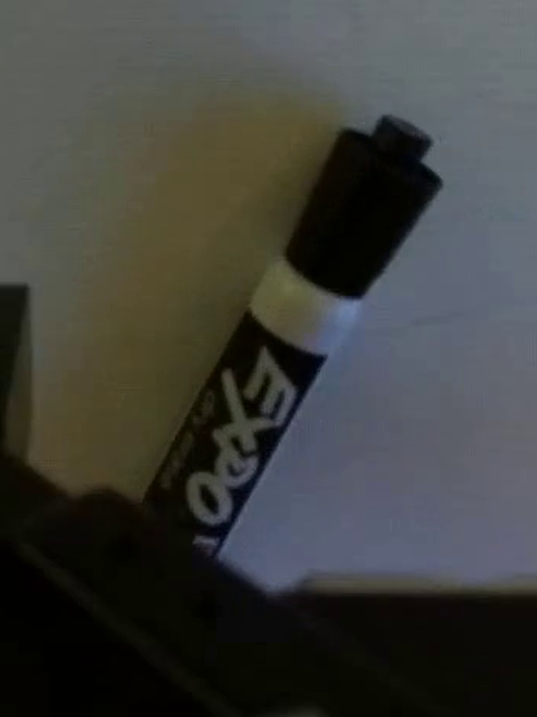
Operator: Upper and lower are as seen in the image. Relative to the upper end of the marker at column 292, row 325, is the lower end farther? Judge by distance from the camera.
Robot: Yes
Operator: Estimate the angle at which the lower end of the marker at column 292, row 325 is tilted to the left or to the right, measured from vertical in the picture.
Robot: 29 deg to the left
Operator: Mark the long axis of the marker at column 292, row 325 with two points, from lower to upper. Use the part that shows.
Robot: column 175, row 532 and column 407, row 122
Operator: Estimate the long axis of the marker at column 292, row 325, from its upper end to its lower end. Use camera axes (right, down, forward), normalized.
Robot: [-0.46, 0.80, 0.40]
